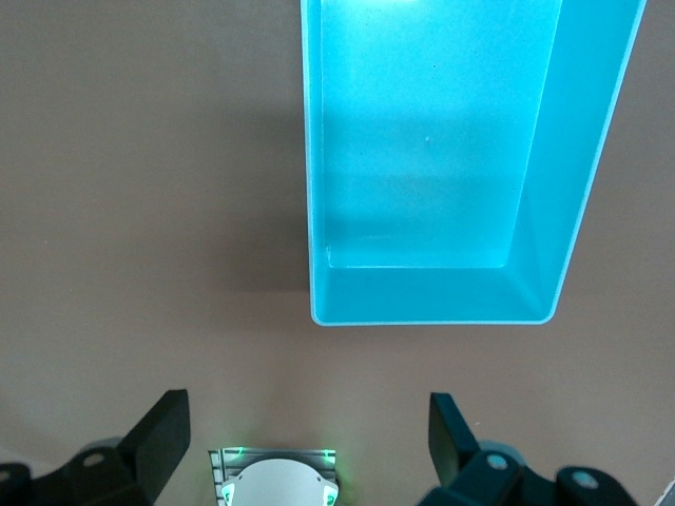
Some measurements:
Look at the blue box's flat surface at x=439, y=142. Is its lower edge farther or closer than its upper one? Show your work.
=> Normal (right, down, forward): (0.00, 0.44, -0.90)
Result: Farther
